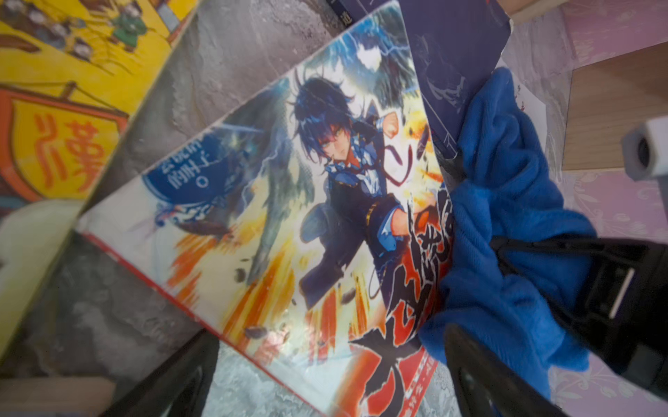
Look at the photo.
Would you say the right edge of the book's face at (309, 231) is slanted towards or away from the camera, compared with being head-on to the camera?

away

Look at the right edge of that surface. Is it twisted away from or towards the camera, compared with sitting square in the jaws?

away

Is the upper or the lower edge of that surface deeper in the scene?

lower

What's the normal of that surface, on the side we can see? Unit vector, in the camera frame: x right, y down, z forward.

(0.55, 0.08, -0.83)

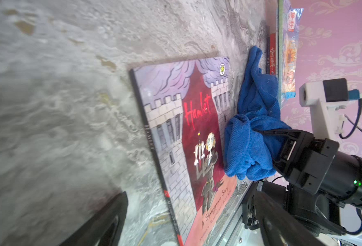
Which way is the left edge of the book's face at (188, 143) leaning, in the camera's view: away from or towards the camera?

towards

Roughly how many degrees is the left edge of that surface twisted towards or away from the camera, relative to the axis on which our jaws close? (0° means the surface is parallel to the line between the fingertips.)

towards by 50 deg

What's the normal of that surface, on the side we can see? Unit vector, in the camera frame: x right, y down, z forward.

(0.72, 0.07, -0.69)

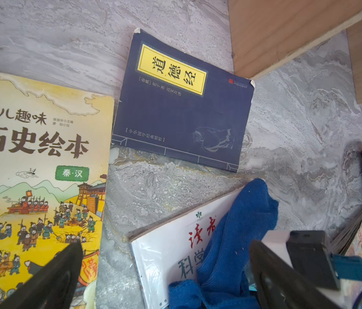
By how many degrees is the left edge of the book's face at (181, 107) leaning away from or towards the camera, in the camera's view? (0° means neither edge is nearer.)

towards by 25 deg

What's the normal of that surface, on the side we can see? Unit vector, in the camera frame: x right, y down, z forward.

(0.41, 0.01, -0.91)

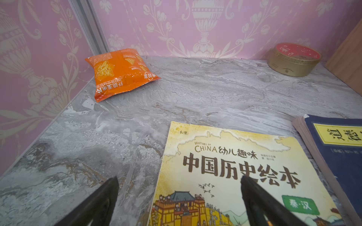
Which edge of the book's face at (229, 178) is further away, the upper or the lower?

upper

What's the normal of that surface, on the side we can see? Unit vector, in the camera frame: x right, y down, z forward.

(0.00, -0.69, -0.72)

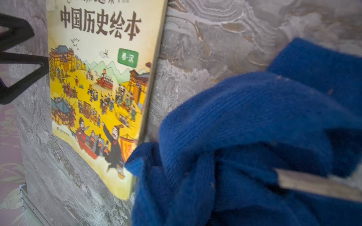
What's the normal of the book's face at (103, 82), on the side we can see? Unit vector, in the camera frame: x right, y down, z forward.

(-0.43, 0.14, -0.89)

